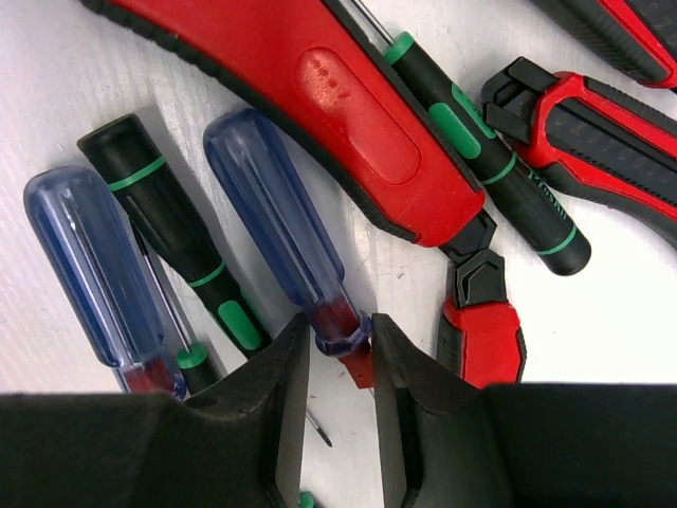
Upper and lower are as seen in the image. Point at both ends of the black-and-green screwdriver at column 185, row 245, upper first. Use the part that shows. column 102, row 126 and column 259, row 351
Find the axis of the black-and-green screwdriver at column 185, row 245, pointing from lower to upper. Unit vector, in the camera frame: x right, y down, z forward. x=-0.36, y=-0.78, z=-0.51
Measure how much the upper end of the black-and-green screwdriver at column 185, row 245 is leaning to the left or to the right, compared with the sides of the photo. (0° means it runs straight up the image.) to the left by 35°
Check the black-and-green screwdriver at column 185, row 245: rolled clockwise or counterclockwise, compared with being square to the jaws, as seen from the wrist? counterclockwise
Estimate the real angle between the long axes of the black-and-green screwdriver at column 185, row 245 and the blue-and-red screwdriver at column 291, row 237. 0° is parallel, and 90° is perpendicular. 6°
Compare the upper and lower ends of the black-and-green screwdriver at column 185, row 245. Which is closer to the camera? the upper end
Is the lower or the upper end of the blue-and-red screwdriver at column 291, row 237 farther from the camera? the lower end
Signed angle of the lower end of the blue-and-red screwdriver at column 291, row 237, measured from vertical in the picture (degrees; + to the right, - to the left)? 29
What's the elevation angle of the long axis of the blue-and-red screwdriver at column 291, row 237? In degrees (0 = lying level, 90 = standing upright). 3°
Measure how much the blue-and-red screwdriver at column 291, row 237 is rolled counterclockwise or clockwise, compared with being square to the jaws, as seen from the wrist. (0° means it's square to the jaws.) counterclockwise by 25°
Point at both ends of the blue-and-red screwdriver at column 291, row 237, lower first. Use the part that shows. column 354, row 352 and column 224, row 115
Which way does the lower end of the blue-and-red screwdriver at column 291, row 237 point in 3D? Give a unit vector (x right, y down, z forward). x=0.41, y=0.81, z=0.42
